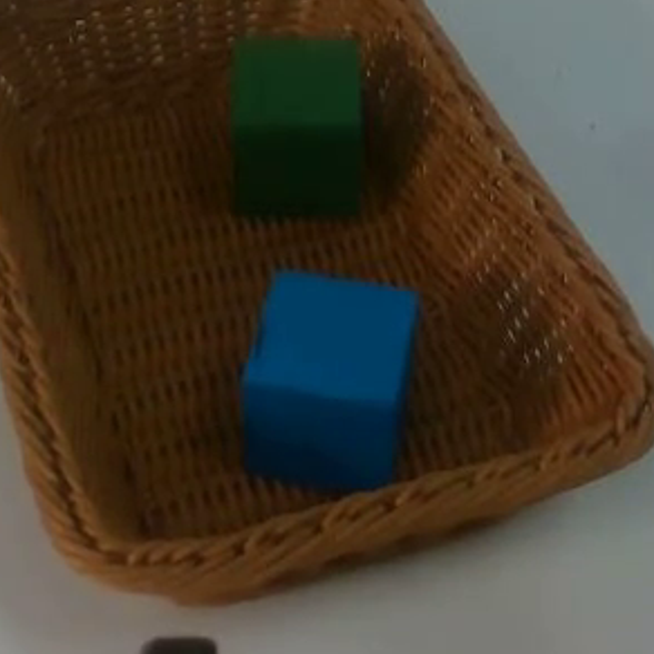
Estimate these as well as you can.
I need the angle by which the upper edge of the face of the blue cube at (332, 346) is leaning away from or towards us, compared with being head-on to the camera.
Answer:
Away from us by 40°.
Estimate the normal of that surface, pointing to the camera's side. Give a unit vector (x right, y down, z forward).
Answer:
x=0.03, y=-0.65, z=-0.76
